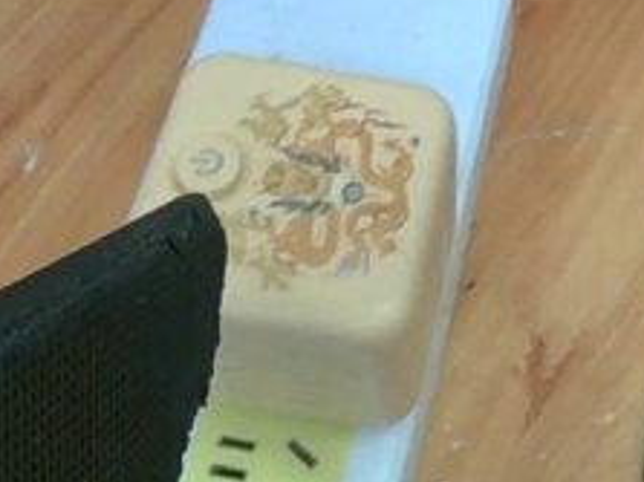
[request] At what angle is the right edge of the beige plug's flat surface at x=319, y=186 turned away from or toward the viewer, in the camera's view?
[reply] 6 deg toward
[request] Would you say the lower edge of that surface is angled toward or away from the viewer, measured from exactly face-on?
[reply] toward
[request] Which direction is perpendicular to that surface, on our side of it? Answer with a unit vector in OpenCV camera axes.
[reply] [-0.09, -0.41, -0.91]
